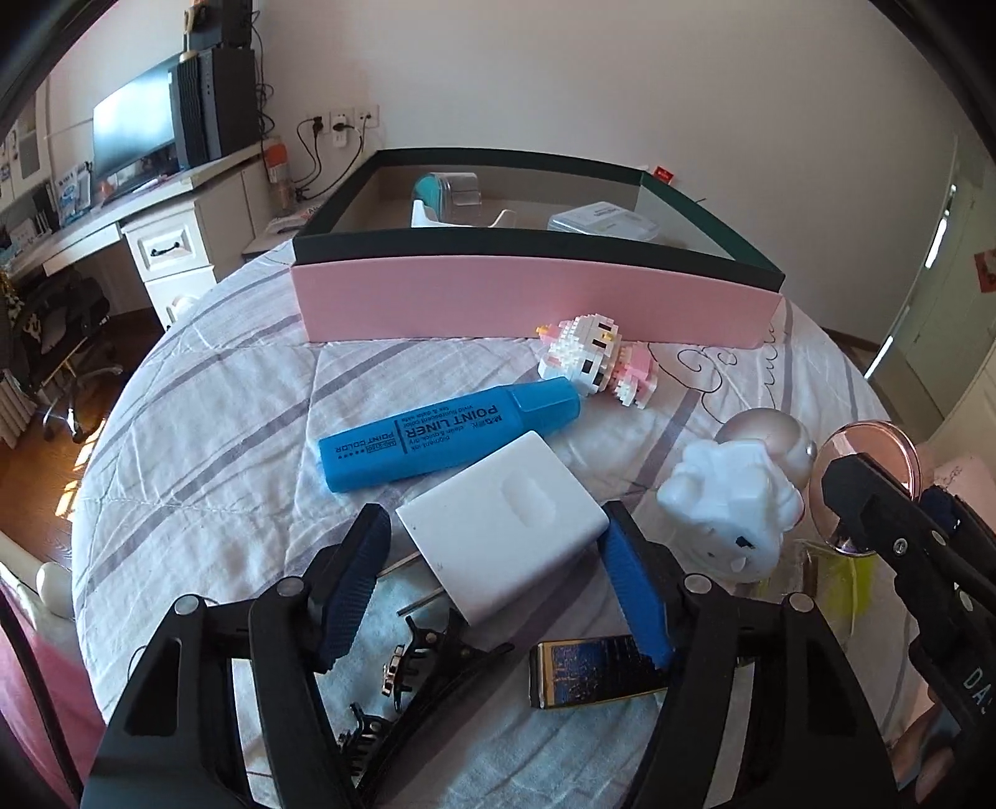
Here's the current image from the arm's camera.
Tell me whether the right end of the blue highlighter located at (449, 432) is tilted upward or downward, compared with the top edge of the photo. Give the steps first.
Ends: right (577, 391); left (321, 472)
Result: Upward
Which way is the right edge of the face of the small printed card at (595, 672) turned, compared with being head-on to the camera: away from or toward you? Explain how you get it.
Normal (right, down, forward): (0.08, -0.68, -0.73)
Result: Away from me
